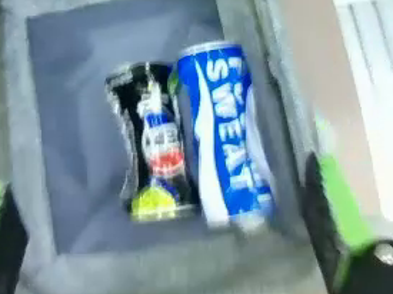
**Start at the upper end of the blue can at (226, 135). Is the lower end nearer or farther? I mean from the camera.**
nearer

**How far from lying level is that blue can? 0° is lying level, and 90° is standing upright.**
3°

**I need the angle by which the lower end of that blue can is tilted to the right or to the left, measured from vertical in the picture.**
to the right by 11°

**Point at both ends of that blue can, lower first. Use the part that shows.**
(243, 228) and (208, 43)

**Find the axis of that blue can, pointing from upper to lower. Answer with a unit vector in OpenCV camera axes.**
(0.17, 0.97, -0.18)

